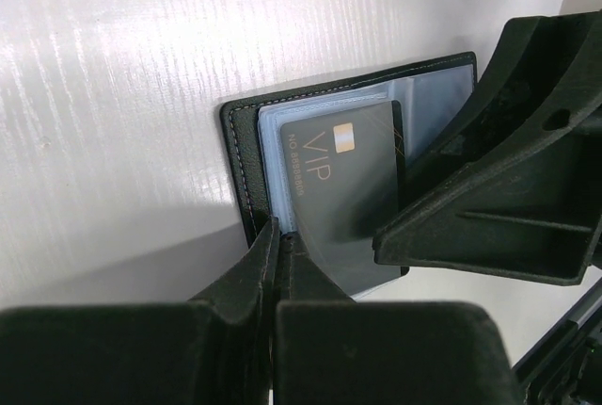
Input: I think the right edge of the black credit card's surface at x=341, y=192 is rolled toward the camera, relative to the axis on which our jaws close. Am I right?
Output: No
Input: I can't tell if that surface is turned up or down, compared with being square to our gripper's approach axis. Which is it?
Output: Up
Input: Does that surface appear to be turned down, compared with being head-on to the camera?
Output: Yes
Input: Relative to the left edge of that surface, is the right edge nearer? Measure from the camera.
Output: No
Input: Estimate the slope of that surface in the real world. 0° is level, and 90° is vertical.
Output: 9°
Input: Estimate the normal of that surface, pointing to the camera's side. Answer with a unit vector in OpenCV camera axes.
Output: [0.43, 0.25, -0.87]
